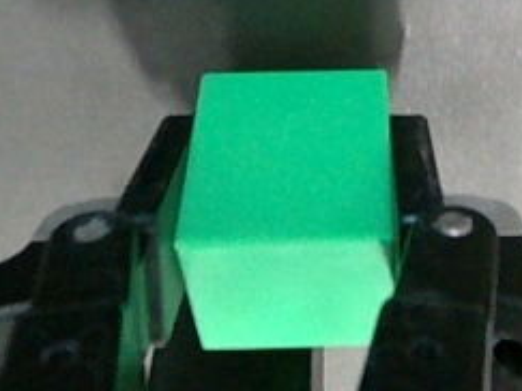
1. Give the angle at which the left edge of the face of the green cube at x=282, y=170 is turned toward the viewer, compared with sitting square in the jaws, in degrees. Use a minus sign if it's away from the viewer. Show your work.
Normal (right, down, forward): [-0.07, -0.55, -0.83]
Line between the fingertips: [0.99, 0.00, -0.11]
Result: 1
